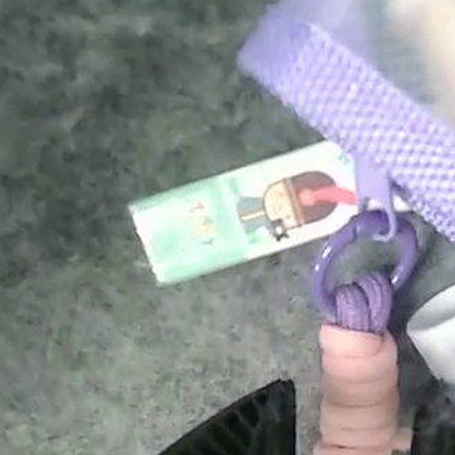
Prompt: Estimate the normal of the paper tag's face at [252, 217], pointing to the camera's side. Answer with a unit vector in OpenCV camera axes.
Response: x=-0.18, y=0.07, z=-0.98

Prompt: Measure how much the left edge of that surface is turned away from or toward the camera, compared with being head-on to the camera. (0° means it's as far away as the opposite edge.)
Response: Away by 8°

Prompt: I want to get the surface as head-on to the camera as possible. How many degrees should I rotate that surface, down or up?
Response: Turn it up by 3°

